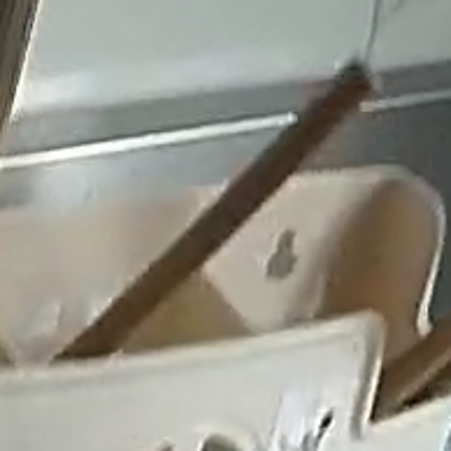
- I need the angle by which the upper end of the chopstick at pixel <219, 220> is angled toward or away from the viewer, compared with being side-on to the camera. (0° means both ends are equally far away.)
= Toward the viewer by 24 deg
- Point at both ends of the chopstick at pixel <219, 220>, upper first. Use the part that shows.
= <367, 69> and <68, 368>
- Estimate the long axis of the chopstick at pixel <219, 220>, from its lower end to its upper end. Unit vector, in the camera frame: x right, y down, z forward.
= (0.65, -0.64, -0.40)
